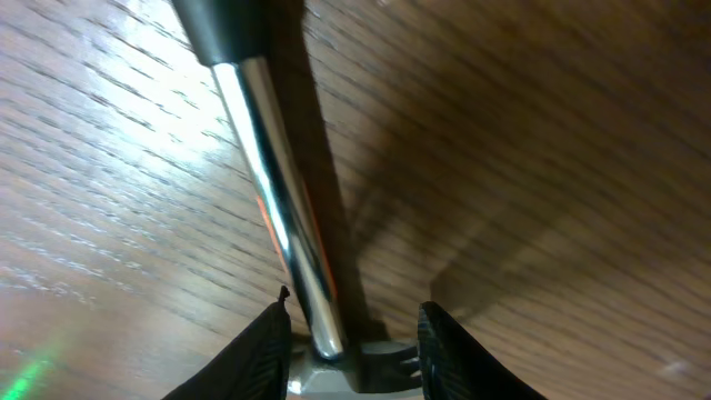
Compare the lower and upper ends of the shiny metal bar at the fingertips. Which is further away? the lower end
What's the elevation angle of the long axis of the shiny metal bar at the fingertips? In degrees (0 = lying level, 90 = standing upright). 3 degrees
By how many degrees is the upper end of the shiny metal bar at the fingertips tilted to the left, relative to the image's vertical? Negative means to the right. 19
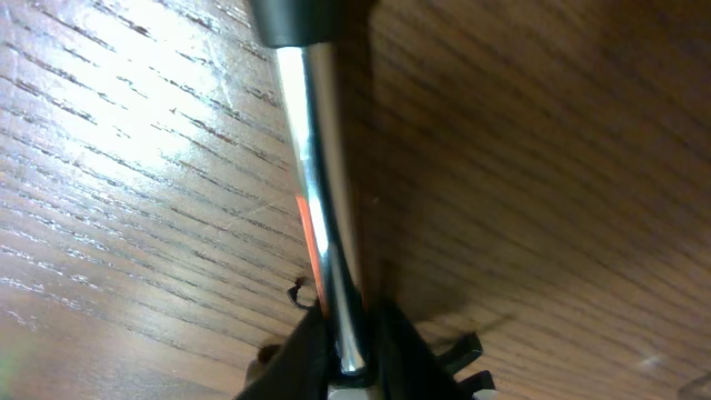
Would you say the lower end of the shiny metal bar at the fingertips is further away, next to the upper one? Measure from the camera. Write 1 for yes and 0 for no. 1
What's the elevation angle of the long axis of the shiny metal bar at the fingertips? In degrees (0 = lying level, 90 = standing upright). 6 degrees
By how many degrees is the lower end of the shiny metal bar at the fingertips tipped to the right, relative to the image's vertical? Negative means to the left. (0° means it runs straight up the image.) 8
